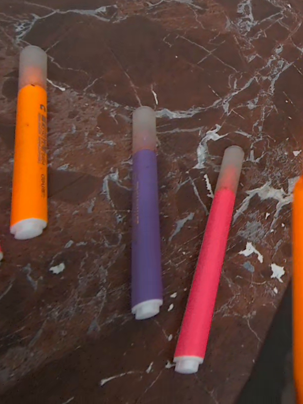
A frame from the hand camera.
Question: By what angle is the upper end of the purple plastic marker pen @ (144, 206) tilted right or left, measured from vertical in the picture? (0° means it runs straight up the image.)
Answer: 1 degree left

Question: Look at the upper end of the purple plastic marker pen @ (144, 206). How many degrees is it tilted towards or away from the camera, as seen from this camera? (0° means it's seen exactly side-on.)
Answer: 26 degrees away

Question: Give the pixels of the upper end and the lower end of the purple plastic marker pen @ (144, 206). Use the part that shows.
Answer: (143, 106) and (146, 318)

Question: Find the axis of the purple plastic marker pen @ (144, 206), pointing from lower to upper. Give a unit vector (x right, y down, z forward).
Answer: (-0.08, -0.90, 0.42)

